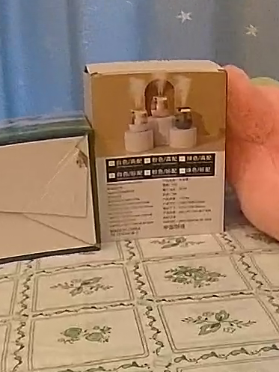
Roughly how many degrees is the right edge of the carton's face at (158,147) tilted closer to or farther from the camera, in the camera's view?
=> 10 deg farther from the camera.
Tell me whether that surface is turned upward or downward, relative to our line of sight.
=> Downward.
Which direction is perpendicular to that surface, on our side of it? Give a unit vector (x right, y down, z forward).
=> (0.13, 0.23, -0.96)
